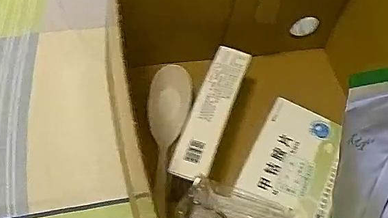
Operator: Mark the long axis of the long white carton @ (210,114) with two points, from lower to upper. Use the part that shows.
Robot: (188,181) and (234,48)
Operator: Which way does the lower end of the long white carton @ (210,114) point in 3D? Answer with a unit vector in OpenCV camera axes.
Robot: (-0.28, 0.74, -0.61)
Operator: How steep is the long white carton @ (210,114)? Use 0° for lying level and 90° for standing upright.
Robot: 1°
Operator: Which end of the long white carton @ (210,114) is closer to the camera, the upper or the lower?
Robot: the lower end
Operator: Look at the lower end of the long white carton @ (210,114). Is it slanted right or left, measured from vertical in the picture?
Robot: left
